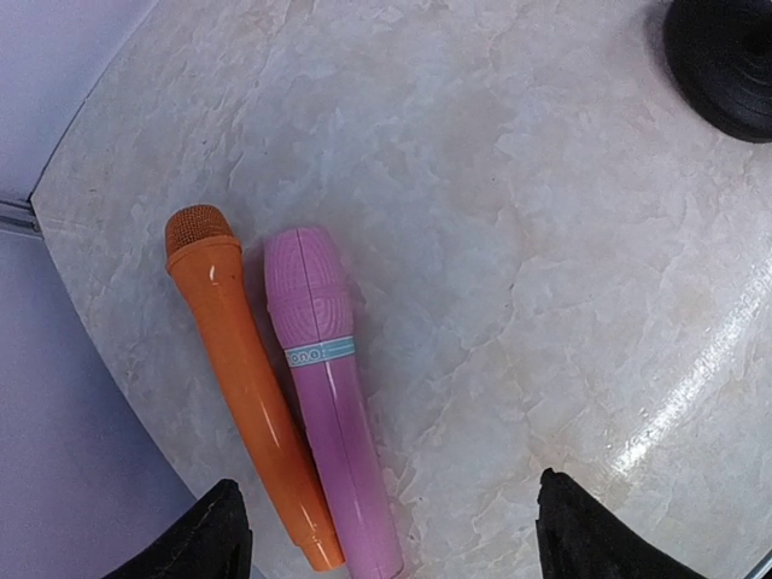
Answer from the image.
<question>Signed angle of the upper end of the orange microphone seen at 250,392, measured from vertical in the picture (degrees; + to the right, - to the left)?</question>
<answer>-21</answer>
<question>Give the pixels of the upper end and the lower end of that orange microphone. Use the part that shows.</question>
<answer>192,206 and 330,570</answer>
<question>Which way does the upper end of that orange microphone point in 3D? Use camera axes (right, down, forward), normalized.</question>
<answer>x=-0.37, y=-0.92, z=0.13</answer>
